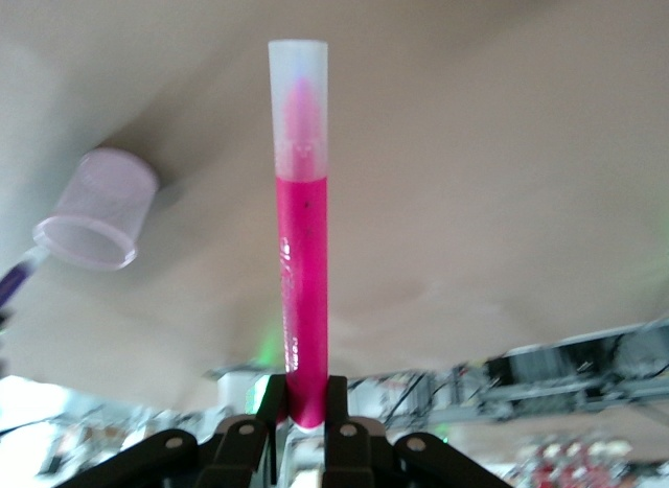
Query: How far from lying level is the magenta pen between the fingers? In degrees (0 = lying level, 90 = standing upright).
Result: 31°.
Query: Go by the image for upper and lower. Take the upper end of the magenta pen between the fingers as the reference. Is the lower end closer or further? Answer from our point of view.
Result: Further.
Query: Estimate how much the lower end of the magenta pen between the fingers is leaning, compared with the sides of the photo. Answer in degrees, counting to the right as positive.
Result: 2
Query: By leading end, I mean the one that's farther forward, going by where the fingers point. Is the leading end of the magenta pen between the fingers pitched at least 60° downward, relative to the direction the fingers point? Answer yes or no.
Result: Yes.
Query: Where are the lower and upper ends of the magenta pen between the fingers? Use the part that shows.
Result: (310, 428) and (296, 40)
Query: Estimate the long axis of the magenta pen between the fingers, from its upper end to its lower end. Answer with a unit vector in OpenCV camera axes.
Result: x=0.00, y=0.92, z=0.40
